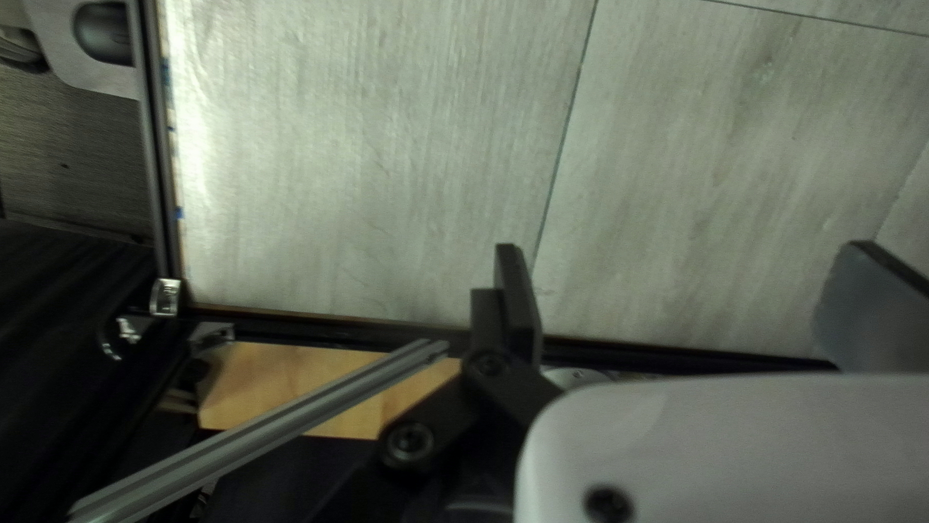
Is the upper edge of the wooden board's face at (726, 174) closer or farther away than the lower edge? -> Closer.
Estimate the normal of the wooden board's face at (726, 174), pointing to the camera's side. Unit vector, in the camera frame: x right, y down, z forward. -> (0.05, 0.46, -0.89)
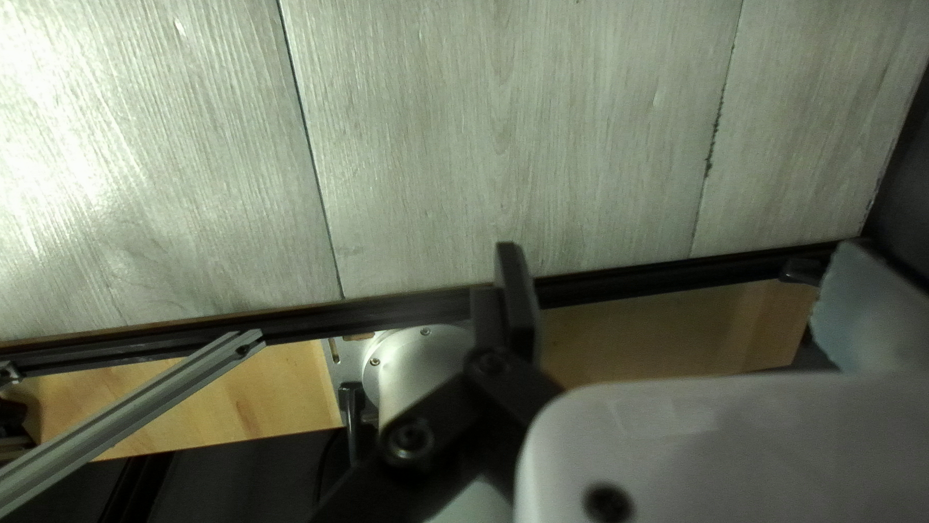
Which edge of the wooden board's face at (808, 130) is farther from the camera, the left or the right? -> Right.
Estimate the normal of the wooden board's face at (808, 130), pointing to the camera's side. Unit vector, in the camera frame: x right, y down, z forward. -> (0.13, 0.54, -0.83)
